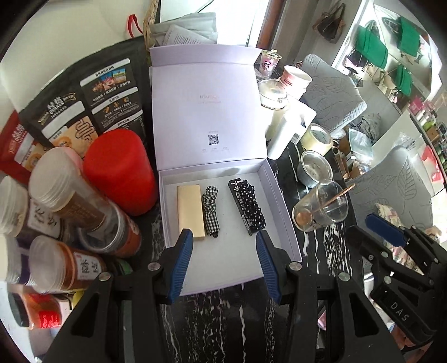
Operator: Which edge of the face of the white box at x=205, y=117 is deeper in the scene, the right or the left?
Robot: Right.
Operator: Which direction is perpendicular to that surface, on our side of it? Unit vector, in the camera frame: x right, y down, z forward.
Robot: x=0.24, y=0.09, z=-0.97
